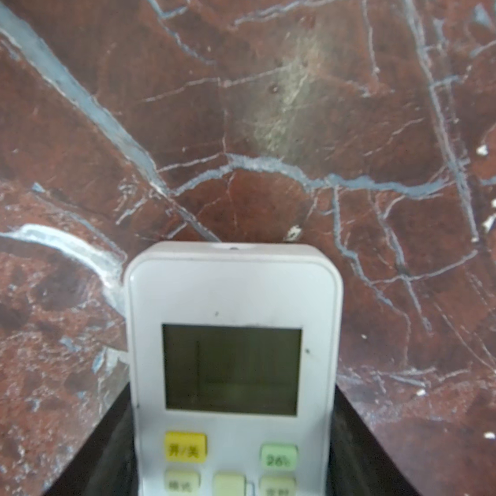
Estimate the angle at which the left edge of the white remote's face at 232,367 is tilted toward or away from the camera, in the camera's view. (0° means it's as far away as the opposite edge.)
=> Away from the camera by 3°.
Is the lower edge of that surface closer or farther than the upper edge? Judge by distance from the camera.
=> Farther.
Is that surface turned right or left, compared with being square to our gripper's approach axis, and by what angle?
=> Left by 3°.
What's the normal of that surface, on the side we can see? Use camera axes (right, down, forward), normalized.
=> x=0.01, y=0.23, z=-0.97
